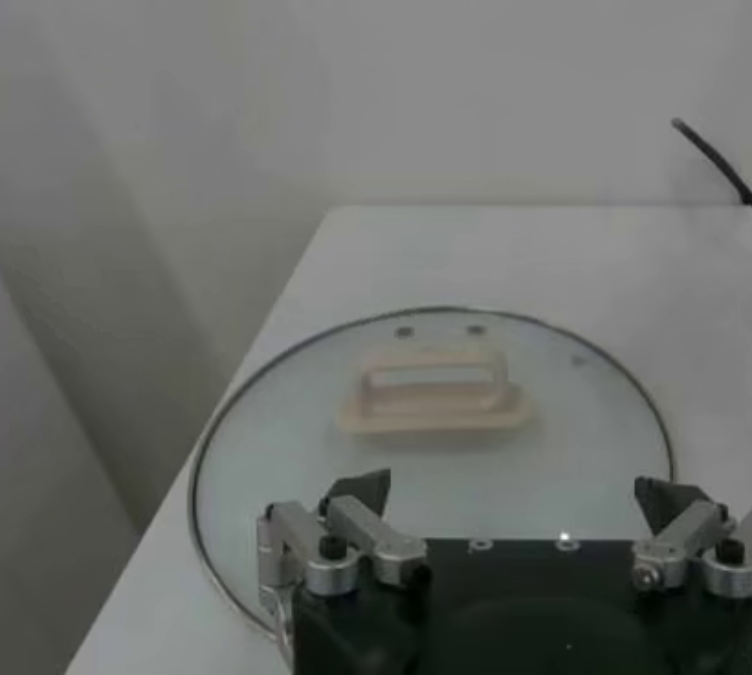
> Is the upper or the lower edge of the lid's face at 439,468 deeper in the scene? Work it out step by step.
Normal (right, down, forward): [-0.10, -0.79, -0.60]
Result: Upper
